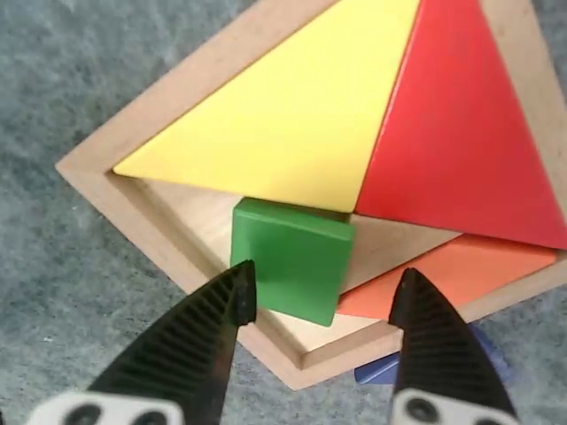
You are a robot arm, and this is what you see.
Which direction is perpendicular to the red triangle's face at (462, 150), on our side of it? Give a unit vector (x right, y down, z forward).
x=-0.08, y=0.51, z=-0.85
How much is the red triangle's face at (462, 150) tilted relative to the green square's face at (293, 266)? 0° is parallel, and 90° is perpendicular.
7°
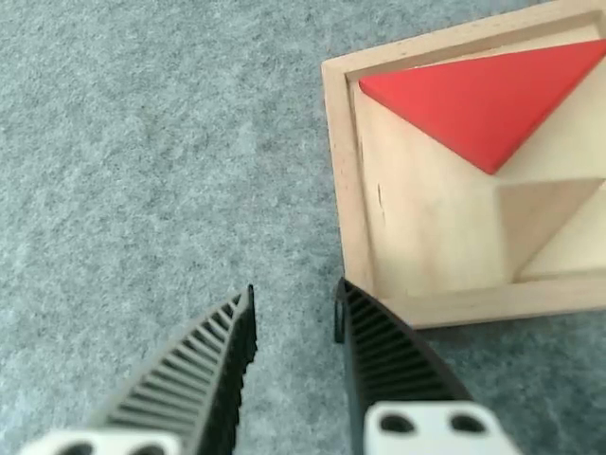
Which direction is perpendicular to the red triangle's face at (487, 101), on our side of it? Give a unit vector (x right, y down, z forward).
x=-0.29, y=-0.33, z=-0.90
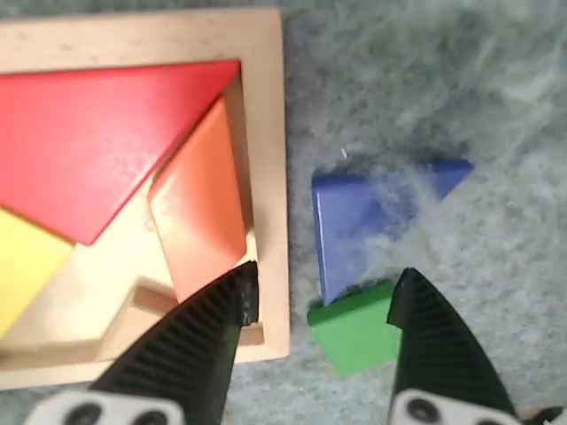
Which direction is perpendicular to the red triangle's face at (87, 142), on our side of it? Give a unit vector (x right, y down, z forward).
x=0.10, y=0.55, z=-0.83
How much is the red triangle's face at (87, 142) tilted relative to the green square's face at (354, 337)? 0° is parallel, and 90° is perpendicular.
2°
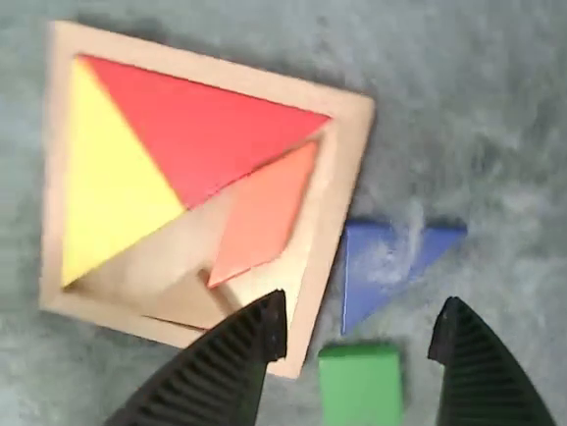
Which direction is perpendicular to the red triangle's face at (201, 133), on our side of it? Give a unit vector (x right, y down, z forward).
x=-0.18, y=0.27, z=-0.94
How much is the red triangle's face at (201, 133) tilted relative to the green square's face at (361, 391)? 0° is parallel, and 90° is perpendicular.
3°
